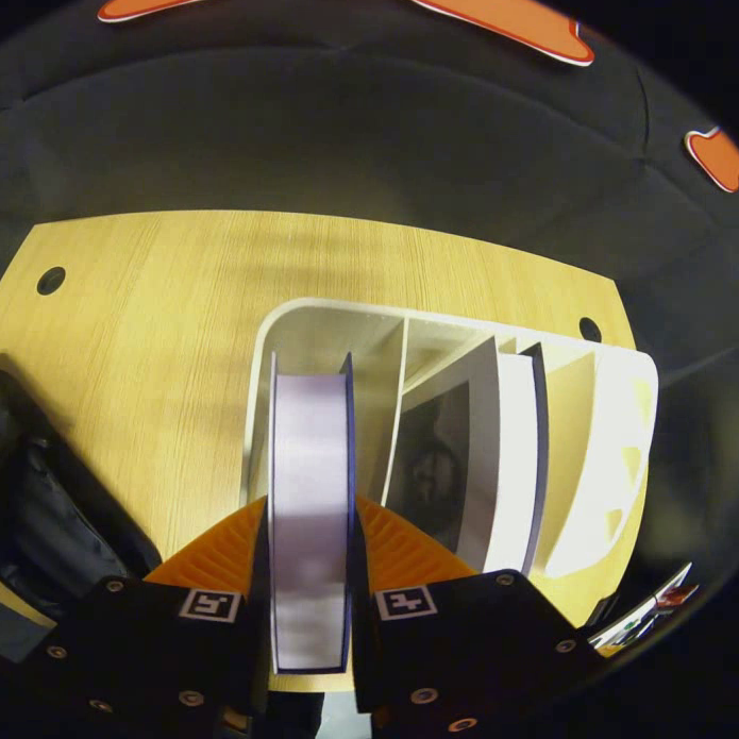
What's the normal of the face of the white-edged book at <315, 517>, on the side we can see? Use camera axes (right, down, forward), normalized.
(0.22, -0.41, -0.89)
